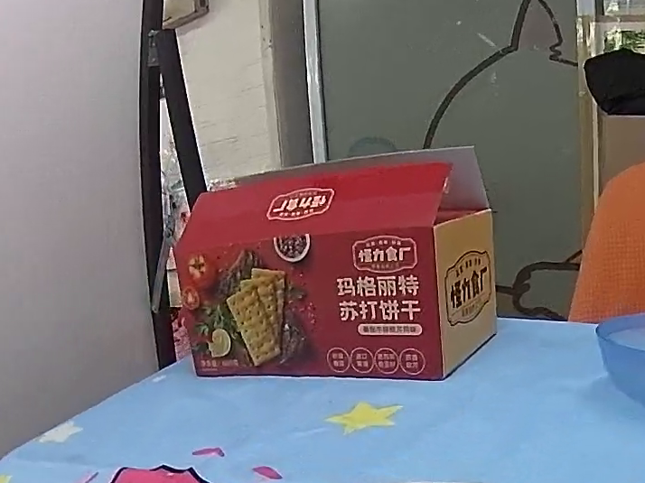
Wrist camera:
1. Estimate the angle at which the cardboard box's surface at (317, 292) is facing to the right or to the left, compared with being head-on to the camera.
32 deg left
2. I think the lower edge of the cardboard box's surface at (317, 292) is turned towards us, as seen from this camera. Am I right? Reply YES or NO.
NO
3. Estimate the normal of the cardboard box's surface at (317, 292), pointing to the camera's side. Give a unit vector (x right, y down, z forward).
x=-0.52, y=0.13, z=-0.85
